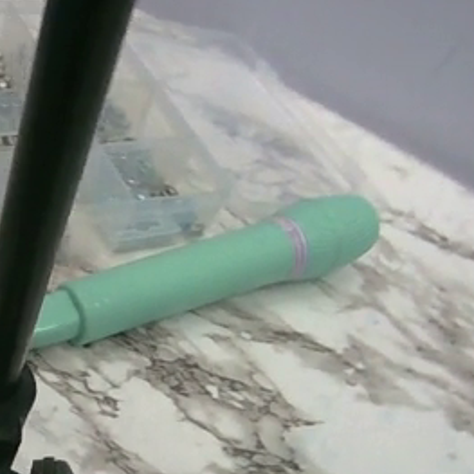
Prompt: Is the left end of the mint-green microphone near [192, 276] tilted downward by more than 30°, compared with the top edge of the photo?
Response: no

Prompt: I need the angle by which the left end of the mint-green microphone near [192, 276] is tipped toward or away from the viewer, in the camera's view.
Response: 38° toward the viewer

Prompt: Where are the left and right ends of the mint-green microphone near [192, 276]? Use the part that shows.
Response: [27, 328] and [378, 218]

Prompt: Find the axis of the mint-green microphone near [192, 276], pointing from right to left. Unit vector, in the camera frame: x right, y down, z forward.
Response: [-0.75, 0.21, -0.63]

